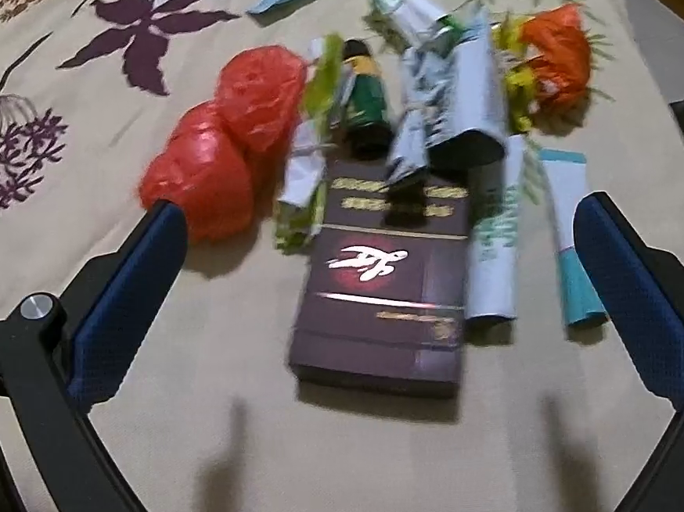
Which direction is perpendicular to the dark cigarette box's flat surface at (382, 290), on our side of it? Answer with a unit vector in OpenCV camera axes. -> x=-0.07, y=-0.48, z=-0.87
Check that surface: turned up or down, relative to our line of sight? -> up
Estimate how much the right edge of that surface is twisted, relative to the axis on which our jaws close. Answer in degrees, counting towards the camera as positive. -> 1
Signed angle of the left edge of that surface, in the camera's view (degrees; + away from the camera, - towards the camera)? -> 1
